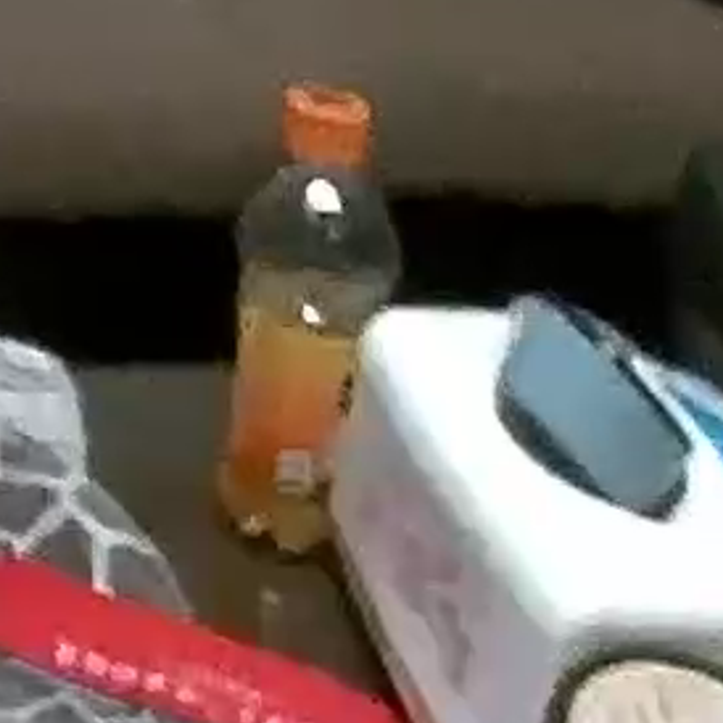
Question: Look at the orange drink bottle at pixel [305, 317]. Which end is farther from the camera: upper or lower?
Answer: the lower end

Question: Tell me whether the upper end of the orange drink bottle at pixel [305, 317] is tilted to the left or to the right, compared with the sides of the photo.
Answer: right

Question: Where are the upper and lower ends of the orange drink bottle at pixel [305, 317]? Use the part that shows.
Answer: [342, 87] and [252, 545]

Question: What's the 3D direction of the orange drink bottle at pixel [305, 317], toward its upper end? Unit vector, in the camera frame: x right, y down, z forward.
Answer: x=0.27, y=-0.93, z=-0.26

